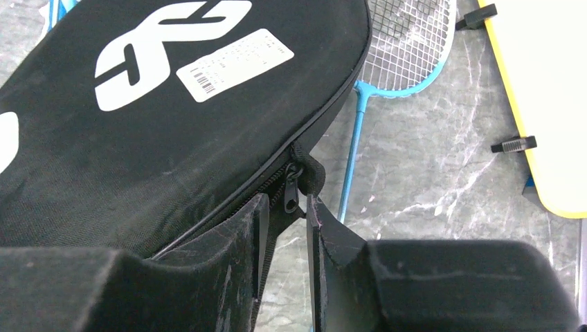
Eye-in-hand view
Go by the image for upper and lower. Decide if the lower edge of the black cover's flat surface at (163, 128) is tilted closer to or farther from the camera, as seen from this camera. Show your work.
Normal (right, down, forward): (-0.02, -0.44, -0.90)
Result: Closer
